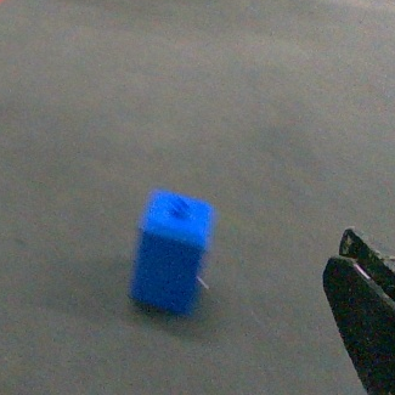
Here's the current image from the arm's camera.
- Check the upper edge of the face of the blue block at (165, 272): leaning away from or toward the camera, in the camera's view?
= toward the camera
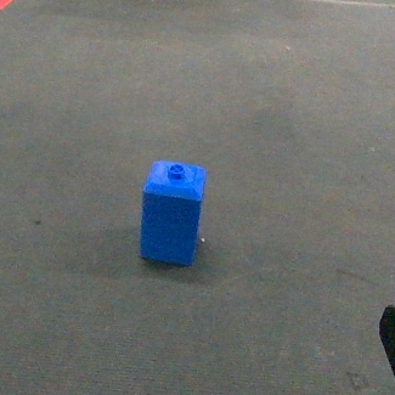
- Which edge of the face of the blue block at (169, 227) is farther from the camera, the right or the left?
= the left edge
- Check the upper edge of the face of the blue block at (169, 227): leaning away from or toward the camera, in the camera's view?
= toward the camera
